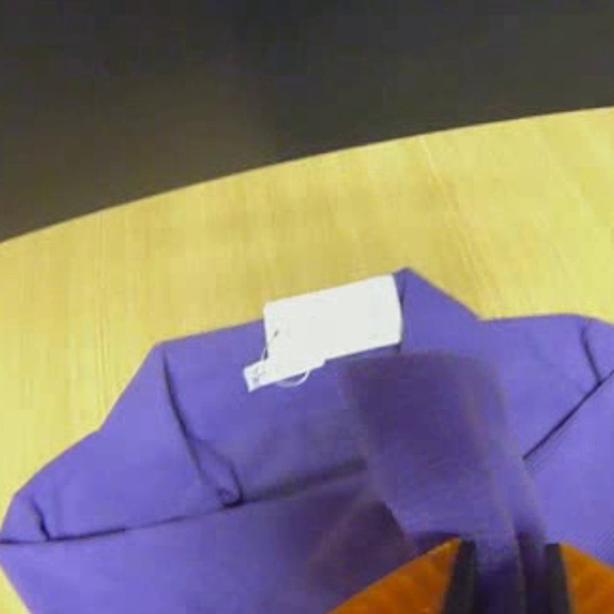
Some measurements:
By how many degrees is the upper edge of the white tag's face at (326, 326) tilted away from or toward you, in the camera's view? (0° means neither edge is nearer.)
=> Away by 28°
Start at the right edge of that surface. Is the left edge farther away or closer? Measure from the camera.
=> Farther away
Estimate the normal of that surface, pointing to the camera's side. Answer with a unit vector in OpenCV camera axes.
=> [-0.20, -0.49, -0.85]
